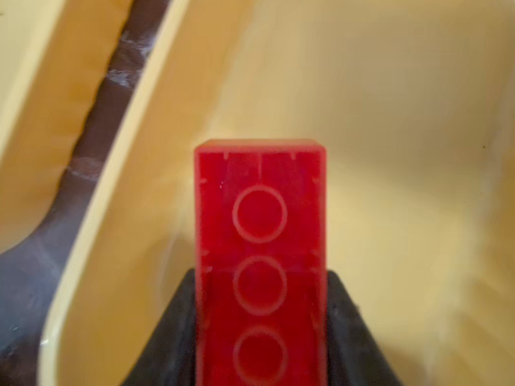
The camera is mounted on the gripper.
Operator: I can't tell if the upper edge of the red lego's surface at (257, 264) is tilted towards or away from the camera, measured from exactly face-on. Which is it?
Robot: towards the camera
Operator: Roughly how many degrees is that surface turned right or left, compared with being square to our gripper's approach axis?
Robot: 3 deg left
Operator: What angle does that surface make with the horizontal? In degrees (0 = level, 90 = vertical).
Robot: 4 deg
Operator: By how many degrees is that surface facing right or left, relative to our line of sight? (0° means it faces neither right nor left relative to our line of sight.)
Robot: 2 deg left
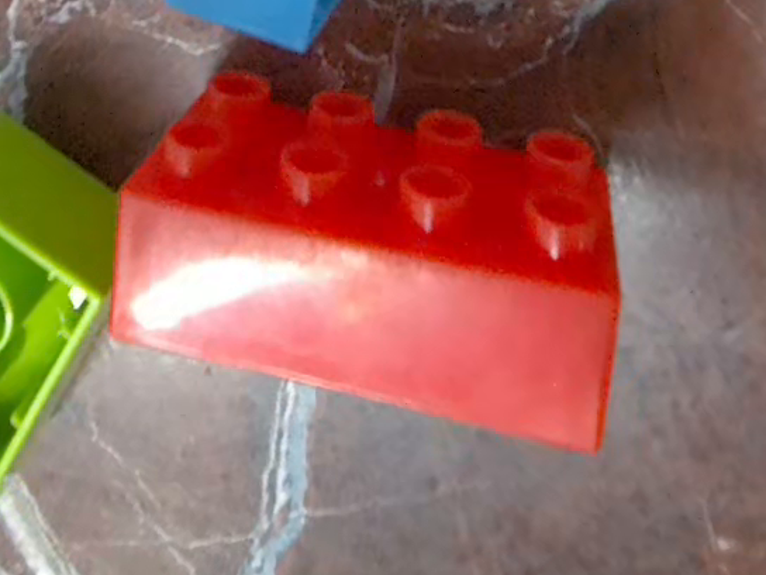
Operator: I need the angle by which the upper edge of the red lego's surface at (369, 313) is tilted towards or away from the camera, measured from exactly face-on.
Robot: 34 deg towards the camera
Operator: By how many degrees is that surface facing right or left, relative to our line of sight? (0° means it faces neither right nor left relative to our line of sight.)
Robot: 12 deg left
